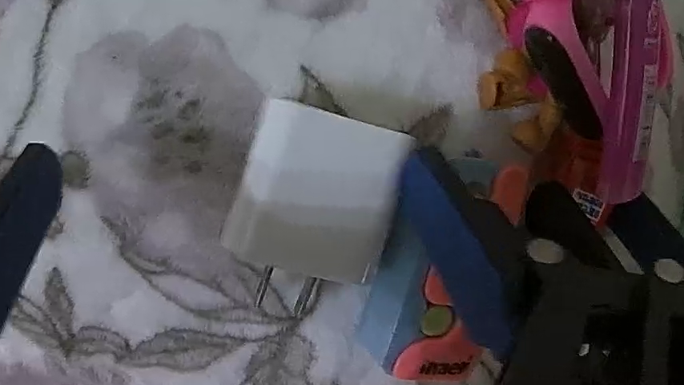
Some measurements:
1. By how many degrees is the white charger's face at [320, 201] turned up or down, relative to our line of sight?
down by 10°
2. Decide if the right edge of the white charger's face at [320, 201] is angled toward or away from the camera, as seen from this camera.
away
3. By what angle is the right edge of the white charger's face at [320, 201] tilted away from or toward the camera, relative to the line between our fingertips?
toward by 2°
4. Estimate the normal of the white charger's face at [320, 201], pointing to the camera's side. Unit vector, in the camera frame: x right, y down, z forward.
[0.21, 0.16, -0.96]
